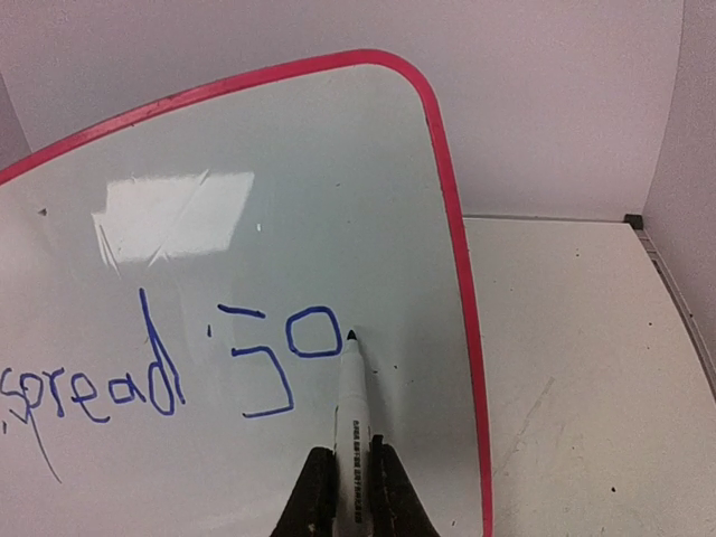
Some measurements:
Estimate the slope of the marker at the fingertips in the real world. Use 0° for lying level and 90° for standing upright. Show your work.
Ends: lower 354,536; upper 351,330
Axis, upper to lower (right, down, forward): [0.02, 0.33, -0.94]
Up: [-0.12, -0.76, -0.64]
Result: 21°

